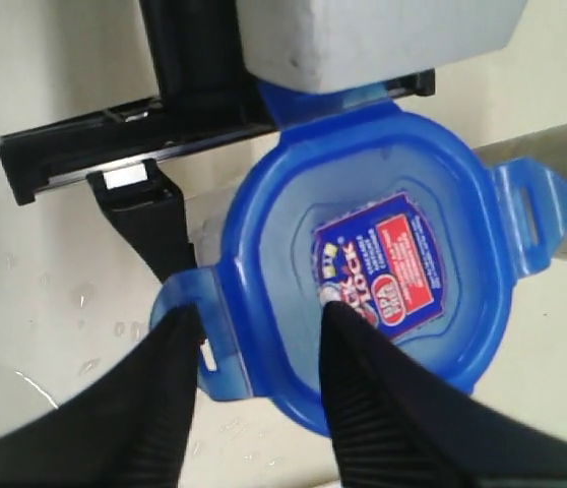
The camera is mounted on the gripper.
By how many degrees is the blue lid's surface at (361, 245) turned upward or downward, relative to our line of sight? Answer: 4 degrees down.
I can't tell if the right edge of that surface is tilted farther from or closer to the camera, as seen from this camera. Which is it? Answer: Farther.
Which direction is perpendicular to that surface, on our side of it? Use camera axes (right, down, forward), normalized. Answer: [0.50, 0.05, -0.87]
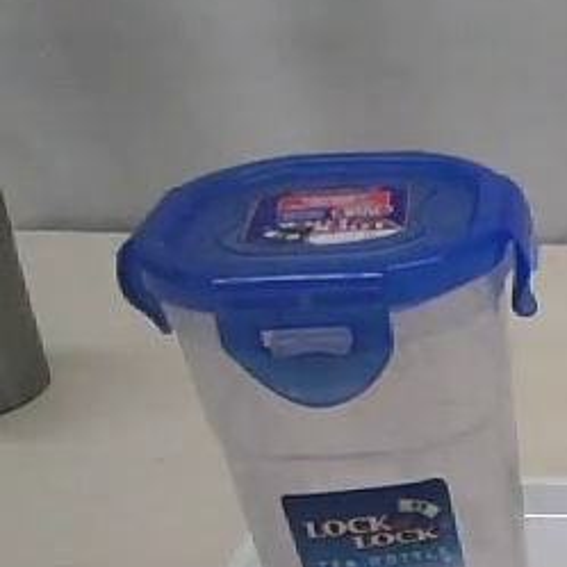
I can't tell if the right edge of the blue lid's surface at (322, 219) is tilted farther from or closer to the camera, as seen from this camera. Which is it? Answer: Closer.
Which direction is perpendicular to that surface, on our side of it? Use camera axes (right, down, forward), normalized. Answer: [-0.20, -0.90, -0.38]
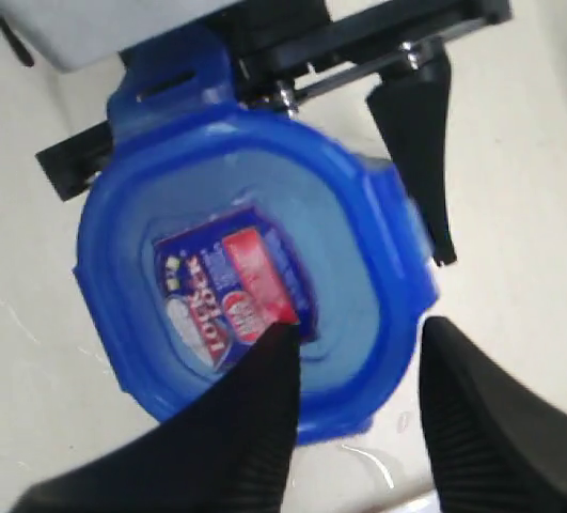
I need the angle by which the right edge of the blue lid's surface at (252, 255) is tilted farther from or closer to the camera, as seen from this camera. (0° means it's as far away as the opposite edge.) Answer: 19 degrees closer.
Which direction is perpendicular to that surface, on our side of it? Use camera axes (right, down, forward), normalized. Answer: [-0.26, 0.26, -0.93]
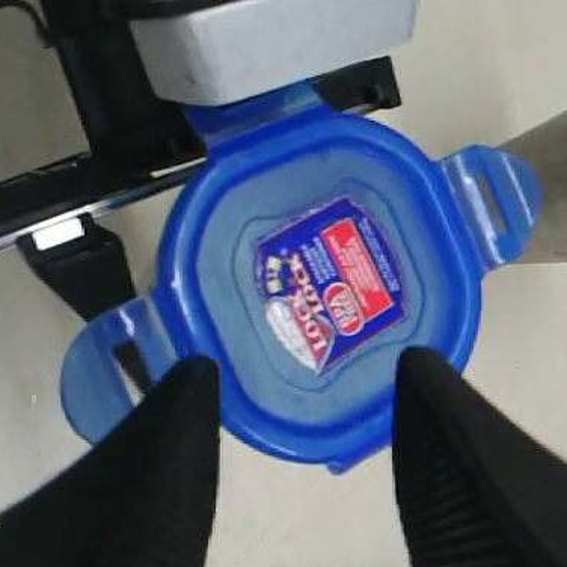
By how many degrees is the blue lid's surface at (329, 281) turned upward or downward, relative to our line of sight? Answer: 5 degrees up.
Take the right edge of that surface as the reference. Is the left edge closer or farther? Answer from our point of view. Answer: Closer.
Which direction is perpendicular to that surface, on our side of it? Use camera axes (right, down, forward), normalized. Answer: [0.47, -0.08, -0.88]
